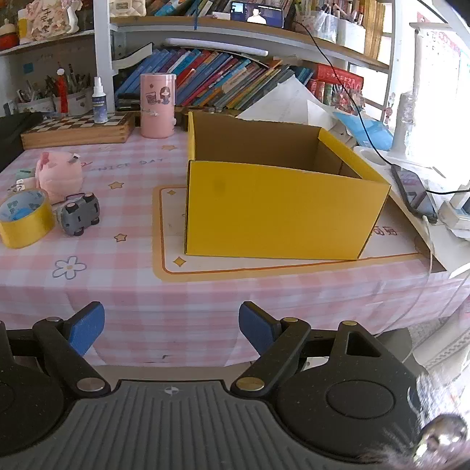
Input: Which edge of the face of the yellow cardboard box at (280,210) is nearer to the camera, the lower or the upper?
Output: upper
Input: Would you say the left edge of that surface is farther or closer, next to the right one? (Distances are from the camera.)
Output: closer
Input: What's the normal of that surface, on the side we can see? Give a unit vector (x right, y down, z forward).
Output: [0.13, 0.63, -0.77]
